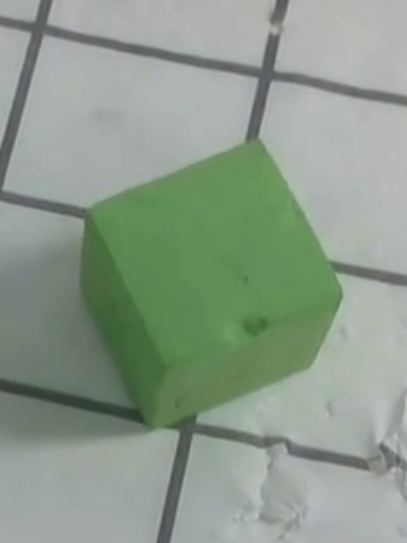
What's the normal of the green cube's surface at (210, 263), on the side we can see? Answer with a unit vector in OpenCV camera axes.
[0.12, -0.42, -0.90]
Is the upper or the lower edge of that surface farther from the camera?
Upper.
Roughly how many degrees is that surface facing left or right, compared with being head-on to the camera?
Right by 8 degrees.
